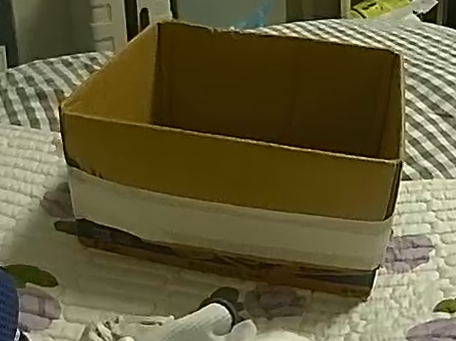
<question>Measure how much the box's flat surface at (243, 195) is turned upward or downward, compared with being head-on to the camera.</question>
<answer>Down by 34 degrees.</answer>
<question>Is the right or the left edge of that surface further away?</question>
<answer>Left.</answer>
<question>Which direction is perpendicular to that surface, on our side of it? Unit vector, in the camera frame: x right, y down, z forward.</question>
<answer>(-0.21, 0.52, -0.83)</answer>
